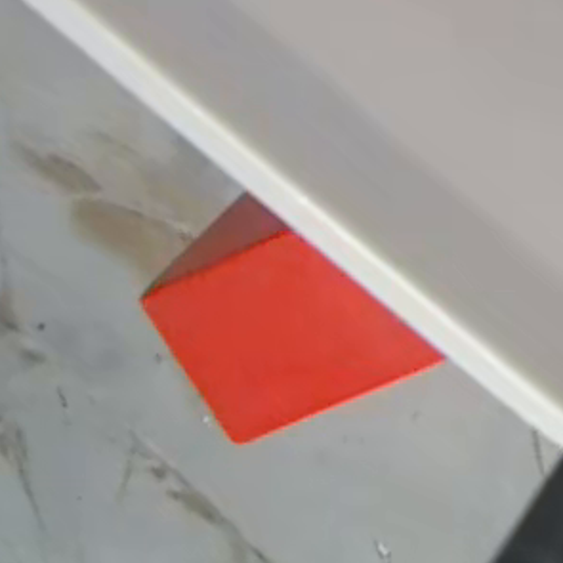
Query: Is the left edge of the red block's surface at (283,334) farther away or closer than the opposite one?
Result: farther away
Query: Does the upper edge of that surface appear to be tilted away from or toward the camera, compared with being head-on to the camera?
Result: toward the camera
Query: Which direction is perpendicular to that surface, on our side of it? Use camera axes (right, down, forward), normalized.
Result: [-0.49, 0.55, -0.68]
